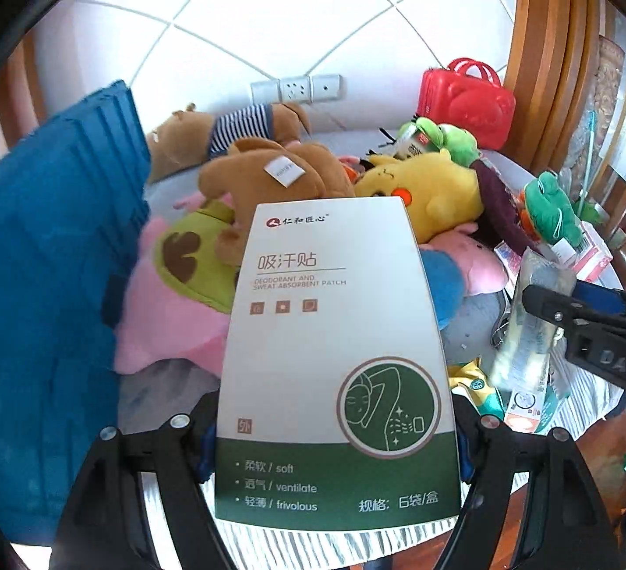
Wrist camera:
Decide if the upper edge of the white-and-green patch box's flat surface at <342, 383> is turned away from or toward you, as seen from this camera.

Away

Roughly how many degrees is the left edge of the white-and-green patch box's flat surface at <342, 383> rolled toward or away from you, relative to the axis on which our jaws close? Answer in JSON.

{"direction": "away", "degrees": 4}

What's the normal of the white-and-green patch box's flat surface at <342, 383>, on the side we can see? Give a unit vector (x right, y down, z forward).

(-0.11, -0.58, -0.81)

